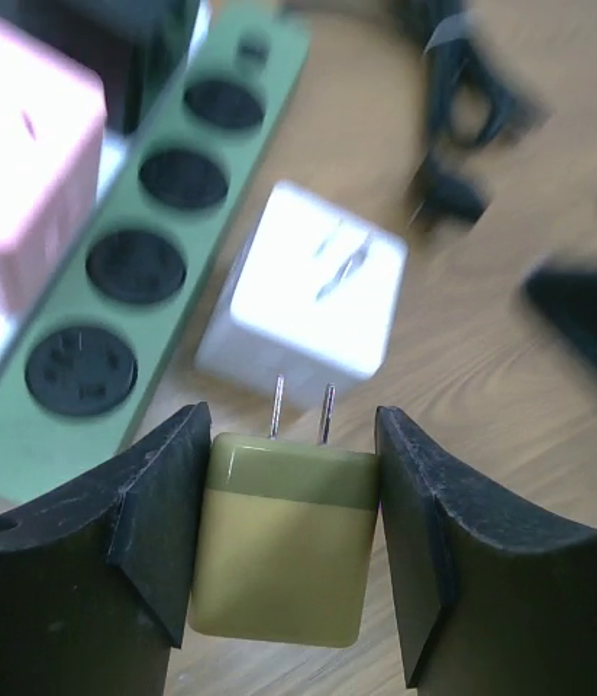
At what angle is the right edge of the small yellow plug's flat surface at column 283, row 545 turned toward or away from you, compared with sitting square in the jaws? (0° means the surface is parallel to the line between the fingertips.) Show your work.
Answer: Normal (right, down, forward): (0.05, -0.08, -1.00)
Line between the fingertips: (1.00, -0.01, -0.03)
Result: Away from me by 5°.
